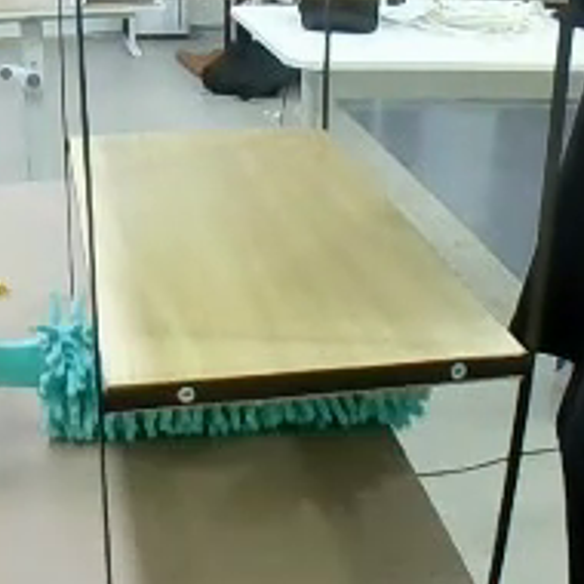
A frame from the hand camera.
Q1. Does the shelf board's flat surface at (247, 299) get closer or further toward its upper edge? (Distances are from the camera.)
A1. further

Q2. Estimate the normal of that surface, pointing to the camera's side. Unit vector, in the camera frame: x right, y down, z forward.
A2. x=-0.03, y=-0.90, z=-0.43

